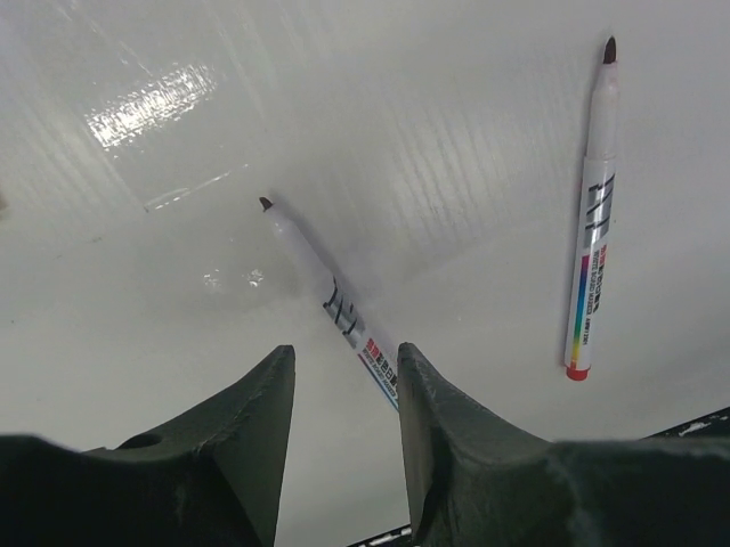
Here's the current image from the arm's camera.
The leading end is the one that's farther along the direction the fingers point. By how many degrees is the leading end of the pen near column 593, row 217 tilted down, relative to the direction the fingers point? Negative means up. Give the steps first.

Ends: upper column 612, row 37; lower column 576, row 380
Axis, lower to upper (right, down, forward): [-0.14, -0.88, -0.46]
Fingers: [0.00, -0.73, 0.68]
Result: -70

